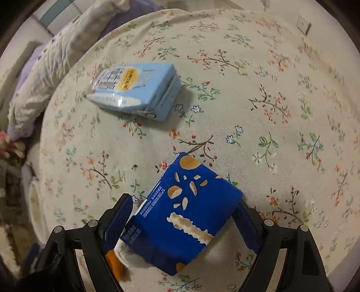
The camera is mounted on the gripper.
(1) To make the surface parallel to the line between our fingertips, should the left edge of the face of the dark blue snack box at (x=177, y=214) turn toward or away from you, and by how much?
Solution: turn it 6° toward me
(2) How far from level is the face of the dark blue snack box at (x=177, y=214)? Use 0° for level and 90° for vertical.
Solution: 6°
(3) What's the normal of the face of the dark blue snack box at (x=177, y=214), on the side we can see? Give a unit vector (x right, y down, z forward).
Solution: (-0.11, -0.32, -0.94)
